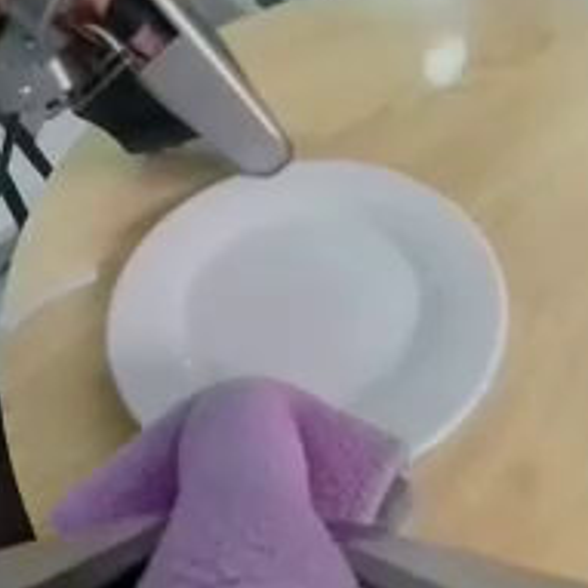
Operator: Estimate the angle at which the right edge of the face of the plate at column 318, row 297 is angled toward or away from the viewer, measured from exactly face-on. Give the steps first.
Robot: Normal (right, down, forward): x=-0.13, y=-0.54, z=-0.83
Result: Toward by 6°.
